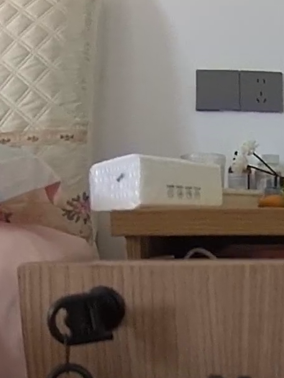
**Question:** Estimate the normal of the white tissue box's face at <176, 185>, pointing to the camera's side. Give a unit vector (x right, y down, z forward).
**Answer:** [0.66, -0.09, -0.75]

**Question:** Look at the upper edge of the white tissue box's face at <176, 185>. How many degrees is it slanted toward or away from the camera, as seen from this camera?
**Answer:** 8 deg away.

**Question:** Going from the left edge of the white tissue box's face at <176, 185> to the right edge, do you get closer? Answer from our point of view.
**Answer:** No.

